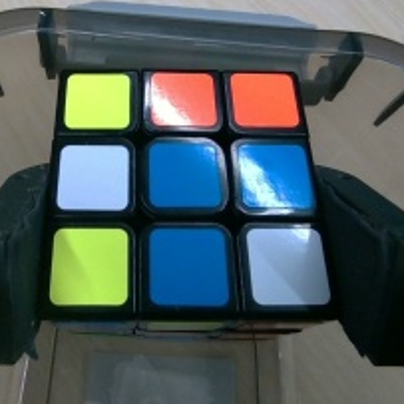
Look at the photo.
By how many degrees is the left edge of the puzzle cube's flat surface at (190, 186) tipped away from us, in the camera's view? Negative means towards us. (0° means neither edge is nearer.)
-7
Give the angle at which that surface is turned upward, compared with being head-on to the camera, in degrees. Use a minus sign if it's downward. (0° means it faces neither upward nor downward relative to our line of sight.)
22
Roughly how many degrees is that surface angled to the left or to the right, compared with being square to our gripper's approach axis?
0 deg
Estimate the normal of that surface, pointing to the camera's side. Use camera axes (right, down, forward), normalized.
x=0.14, y=-0.33, z=-0.93
